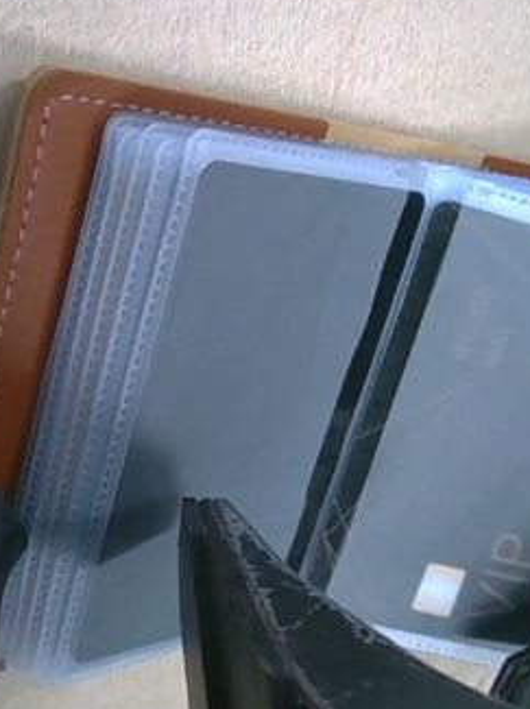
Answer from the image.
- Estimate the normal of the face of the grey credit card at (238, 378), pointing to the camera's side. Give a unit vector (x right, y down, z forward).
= [0.62, 0.37, -0.69]
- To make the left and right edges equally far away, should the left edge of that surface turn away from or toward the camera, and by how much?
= Turn it 41 deg away from the camera.
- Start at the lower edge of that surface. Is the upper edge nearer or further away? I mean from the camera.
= Nearer.
